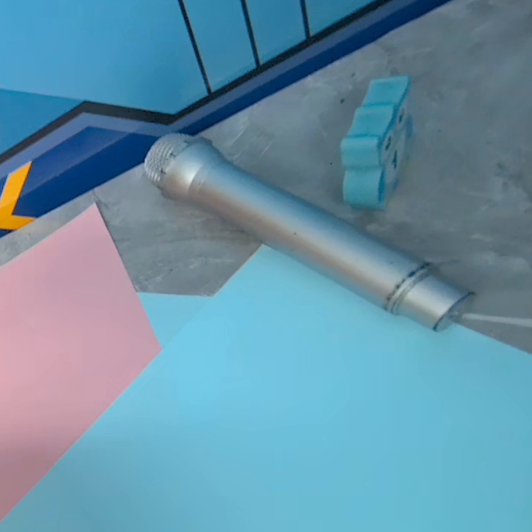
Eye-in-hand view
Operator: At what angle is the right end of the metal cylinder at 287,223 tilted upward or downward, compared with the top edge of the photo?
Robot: Downward by 29°.
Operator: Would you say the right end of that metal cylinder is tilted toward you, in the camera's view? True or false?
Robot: True.
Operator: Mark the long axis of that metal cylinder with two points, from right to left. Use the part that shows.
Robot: 459,316 and 151,149
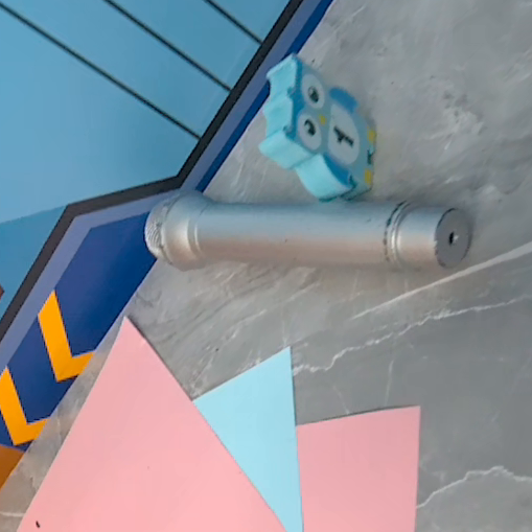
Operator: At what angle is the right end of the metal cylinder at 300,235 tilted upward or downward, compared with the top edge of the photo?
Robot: Downward by 2°.
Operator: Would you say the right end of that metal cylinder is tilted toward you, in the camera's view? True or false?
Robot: True.
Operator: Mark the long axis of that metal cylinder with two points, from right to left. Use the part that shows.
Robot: 470,240 and 144,230
